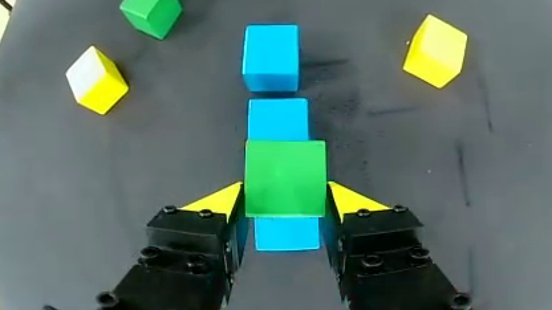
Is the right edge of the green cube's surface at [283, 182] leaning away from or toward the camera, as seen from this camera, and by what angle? toward by 3 deg
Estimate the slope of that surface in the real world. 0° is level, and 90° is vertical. 6 deg
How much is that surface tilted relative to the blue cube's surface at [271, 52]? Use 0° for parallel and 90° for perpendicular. 6 deg
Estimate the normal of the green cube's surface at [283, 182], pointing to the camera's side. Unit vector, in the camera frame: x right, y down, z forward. [-0.07, -0.20, -0.98]
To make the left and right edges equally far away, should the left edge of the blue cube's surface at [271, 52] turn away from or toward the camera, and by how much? turn it toward the camera by 5 deg
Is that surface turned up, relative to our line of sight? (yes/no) yes
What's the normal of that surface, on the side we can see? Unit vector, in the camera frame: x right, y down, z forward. [-0.07, -0.09, -0.99]
